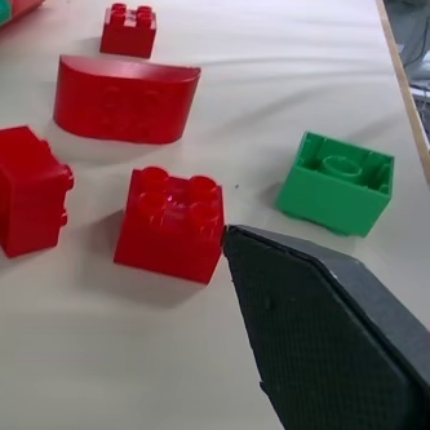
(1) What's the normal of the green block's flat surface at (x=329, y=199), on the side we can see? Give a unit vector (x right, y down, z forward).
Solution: x=-0.31, y=0.47, z=-0.82
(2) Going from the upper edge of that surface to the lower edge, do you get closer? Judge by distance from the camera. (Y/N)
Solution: N
